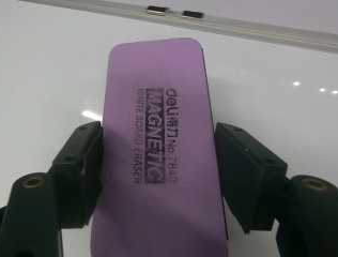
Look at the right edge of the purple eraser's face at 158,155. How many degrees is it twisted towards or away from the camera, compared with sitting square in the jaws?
Towards by 8 deg
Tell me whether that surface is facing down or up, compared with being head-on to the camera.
Up
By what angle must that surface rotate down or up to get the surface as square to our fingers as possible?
Turn it down by 43 deg
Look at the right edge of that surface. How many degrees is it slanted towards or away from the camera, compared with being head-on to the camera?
Towards by 3 deg
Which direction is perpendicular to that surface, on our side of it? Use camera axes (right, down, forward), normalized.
(-0.01, -0.42, -0.91)
